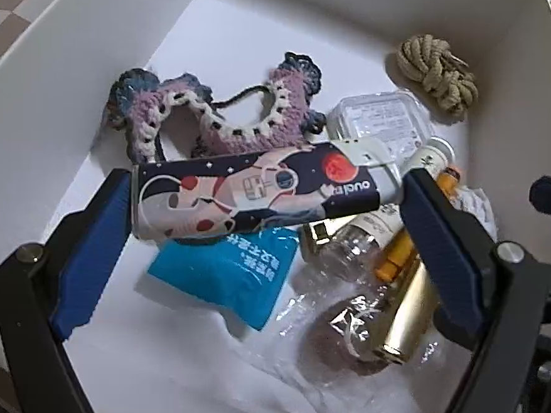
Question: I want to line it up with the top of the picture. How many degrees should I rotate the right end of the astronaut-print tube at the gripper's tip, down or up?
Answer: turn it down by 8°

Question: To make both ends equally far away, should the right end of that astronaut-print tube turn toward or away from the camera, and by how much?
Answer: turn it toward the camera by 5°

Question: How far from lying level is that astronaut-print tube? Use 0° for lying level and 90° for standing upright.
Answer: 10°

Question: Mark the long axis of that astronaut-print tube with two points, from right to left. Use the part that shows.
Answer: x=398, y=169 and x=130, y=204

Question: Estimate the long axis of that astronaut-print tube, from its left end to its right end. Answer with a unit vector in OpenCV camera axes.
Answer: x=0.98, y=-0.14, z=0.10

